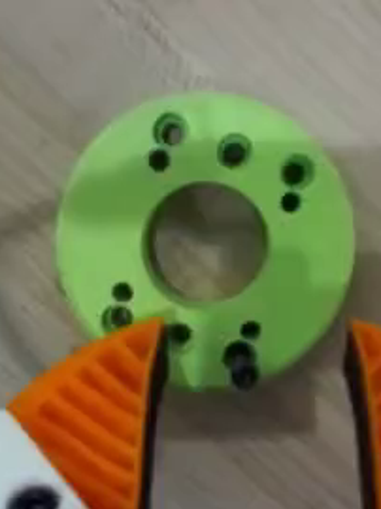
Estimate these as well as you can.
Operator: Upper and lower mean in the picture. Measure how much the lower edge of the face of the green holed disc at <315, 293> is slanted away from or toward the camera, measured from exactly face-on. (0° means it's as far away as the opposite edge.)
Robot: 6° away from the camera
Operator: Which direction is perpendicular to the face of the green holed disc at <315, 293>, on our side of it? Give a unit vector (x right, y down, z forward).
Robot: (-0.05, 0.05, -1.00)
